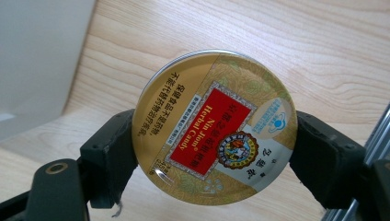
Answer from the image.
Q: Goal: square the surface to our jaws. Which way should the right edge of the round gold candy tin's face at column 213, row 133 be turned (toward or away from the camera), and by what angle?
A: 0°.
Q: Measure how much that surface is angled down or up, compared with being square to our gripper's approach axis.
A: 0°.
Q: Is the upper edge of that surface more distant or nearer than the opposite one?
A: Nearer.
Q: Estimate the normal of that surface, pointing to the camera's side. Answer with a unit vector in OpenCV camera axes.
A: x=0.01, y=0.30, z=-0.95
